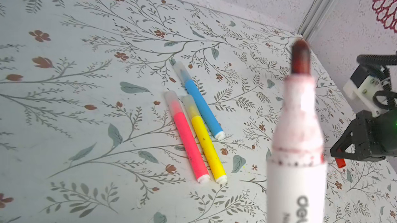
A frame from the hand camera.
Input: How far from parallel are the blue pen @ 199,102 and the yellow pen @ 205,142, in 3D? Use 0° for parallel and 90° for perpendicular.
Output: 7 degrees
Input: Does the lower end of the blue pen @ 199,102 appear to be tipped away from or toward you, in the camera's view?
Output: toward
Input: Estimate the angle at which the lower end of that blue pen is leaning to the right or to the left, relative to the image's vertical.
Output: 31 degrees right
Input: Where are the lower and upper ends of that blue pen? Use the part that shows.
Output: 222,139 and 173,57
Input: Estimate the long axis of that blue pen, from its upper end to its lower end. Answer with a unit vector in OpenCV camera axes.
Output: x=0.40, y=0.72, z=-0.57
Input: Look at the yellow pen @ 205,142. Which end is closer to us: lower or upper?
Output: lower
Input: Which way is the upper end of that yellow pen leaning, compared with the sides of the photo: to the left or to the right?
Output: left
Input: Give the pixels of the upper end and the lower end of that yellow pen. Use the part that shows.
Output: 185,95 and 223,184
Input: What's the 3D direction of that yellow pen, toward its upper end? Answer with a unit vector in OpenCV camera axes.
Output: x=-0.29, y=-0.73, z=0.62
